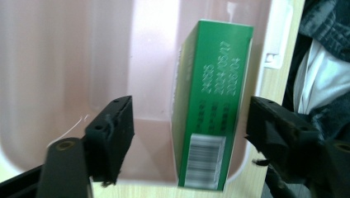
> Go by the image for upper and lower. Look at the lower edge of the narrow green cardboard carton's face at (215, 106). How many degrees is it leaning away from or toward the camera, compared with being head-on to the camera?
13 degrees away.
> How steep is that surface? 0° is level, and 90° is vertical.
4 degrees.
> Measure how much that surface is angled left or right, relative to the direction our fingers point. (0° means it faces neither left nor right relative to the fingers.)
2 degrees right.
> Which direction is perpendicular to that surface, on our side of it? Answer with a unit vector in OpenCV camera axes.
x=0.03, y=0.19, z=-0.98
